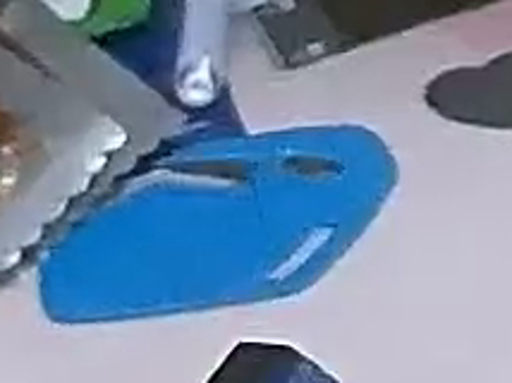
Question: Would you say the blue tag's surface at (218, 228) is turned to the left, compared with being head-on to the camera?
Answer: yes

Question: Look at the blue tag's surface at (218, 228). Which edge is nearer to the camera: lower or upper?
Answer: the lower edge

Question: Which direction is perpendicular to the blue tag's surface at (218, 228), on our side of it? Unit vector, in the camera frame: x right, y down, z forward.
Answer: (-0.14, -0.74, -0.66)

